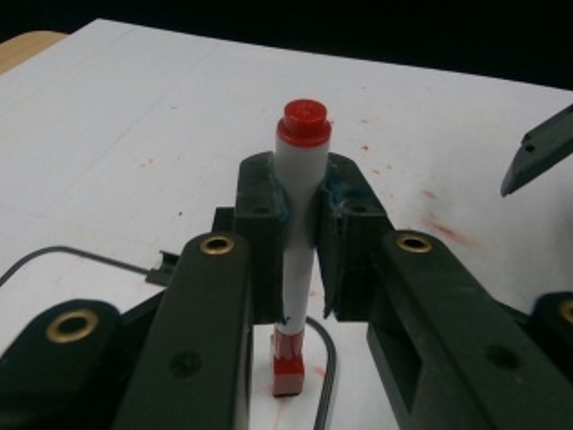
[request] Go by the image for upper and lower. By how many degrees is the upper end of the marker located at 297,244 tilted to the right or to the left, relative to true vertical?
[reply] Left by 3°.
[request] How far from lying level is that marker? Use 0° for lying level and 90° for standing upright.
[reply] 76°.
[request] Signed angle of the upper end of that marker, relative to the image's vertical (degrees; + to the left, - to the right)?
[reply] -4
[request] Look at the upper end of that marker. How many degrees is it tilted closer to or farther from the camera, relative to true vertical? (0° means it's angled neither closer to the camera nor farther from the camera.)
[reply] Farther by 14°.
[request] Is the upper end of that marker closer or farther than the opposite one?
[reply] Closer.
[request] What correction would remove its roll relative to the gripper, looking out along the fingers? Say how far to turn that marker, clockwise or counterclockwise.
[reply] Turn it CCW by 1°.
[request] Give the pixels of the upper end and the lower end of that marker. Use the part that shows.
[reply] 306,100 and 287,397
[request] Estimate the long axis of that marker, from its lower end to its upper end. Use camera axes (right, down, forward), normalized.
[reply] (0.04, -0.86, -0.50)
